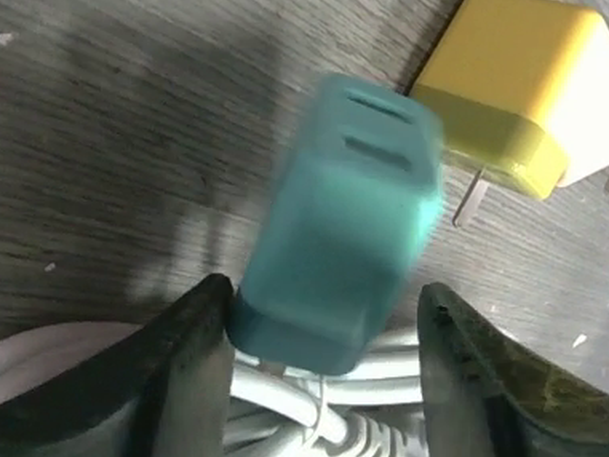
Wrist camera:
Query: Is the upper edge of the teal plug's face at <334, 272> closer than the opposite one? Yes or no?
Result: yes
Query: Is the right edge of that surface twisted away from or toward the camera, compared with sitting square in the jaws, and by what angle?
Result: 0 degrees
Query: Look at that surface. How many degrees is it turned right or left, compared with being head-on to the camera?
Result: 0 degrees
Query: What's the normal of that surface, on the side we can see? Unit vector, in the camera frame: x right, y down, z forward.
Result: x=-0.04, y=0.50, z=-0.86
